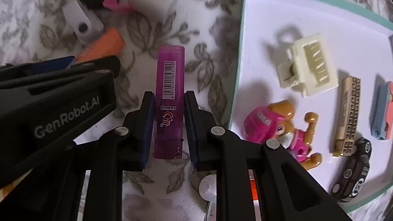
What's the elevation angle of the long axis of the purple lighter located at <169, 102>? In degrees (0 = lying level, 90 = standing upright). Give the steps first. Ends: lower <168, 159>; upper <170, 45>
Axis, upper to lower (right, down, forward): (0.00, 1.00, 0.04)
Up: (-0.03, -0.04, -1.00)
Result: 5°
